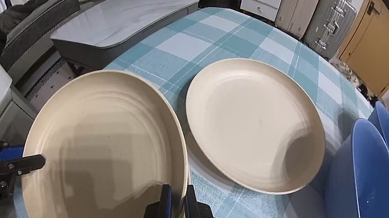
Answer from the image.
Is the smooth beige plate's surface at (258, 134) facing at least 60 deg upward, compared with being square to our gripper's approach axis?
no
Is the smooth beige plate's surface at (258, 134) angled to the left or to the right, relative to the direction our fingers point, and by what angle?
4 deg left
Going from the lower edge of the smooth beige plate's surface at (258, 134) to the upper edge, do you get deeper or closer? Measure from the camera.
deeper
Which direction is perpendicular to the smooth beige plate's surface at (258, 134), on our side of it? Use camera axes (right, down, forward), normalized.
(0.04, -0.57, -0.82)
